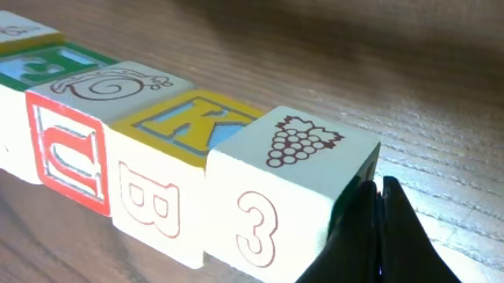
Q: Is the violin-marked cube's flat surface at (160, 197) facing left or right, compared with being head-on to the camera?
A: Left.
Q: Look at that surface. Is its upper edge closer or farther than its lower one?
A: Closer.
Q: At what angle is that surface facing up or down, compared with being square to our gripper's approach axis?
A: 10° up.
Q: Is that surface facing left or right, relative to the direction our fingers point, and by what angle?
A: 20° left.
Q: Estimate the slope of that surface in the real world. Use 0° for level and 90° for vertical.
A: 17°.
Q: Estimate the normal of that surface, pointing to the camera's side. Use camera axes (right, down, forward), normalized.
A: [-0.58, 0.37, -0.72]
